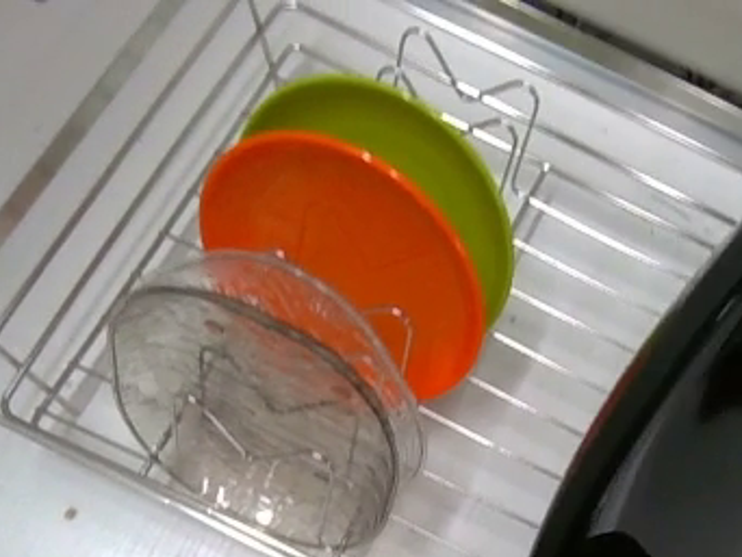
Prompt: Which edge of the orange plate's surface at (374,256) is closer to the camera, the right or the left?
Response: the right edge

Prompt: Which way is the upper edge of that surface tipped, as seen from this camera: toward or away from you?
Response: toward me

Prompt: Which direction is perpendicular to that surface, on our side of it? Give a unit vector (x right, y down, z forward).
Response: (-0.46, 0.53, -0.71)

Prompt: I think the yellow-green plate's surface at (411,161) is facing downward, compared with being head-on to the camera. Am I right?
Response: yes

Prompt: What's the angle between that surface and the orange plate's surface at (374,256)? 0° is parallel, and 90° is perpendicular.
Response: 5°

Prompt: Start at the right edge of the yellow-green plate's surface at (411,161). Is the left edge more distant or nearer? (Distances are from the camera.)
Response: more distant

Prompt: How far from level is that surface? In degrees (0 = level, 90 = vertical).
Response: 65°

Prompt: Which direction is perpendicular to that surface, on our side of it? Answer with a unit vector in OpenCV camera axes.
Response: (-0.41, 0.49, -0.77)

